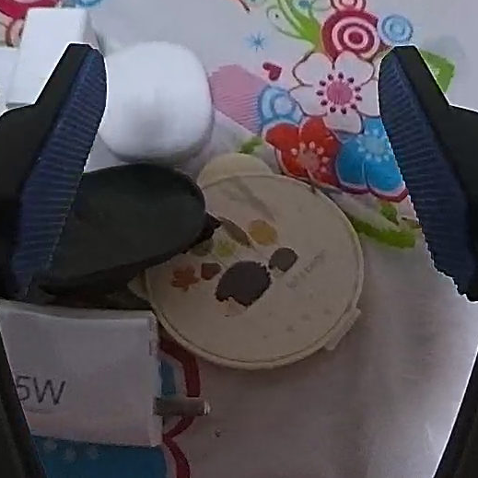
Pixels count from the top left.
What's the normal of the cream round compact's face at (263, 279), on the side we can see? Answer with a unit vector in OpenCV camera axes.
[-0.01, -0.31, -0.95]
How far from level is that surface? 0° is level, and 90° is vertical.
0 degrees
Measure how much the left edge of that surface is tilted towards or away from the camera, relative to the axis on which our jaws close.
1 degree away from the camera
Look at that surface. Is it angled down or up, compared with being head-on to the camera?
up
